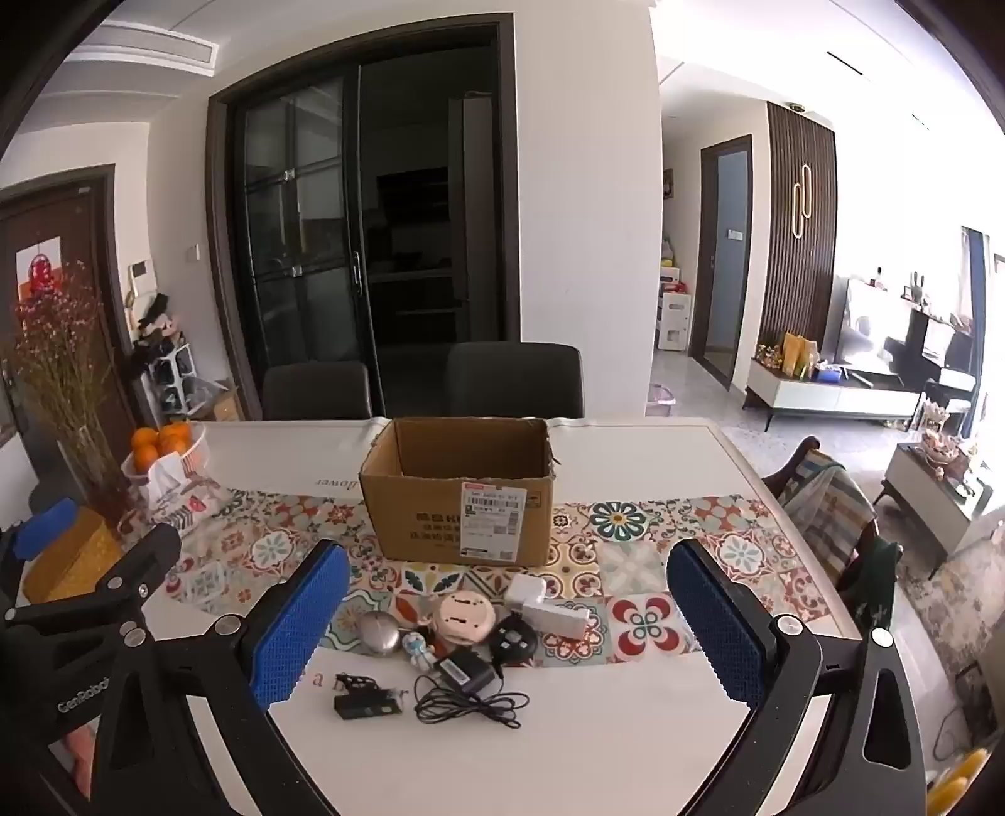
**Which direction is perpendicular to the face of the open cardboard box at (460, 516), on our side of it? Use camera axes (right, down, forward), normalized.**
x=-0.05, y=0.45, z=-0.89

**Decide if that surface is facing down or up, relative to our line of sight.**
down

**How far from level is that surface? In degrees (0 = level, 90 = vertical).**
90 degrees

